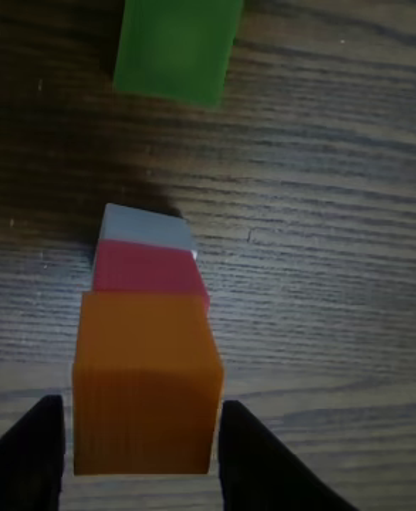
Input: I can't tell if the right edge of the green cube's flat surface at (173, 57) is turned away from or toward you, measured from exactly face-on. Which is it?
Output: Away from me.
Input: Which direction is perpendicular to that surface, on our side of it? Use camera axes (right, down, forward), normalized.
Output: (0.21, 0.39, -0.90)
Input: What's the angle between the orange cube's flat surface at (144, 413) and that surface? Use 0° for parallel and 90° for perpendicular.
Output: 7 degrees.
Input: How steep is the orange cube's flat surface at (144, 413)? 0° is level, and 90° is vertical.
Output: 8 degrees.
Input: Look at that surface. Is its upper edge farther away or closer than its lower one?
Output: Closer.
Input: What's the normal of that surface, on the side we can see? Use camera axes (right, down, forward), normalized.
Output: (0.16, 0.28, -0.95)
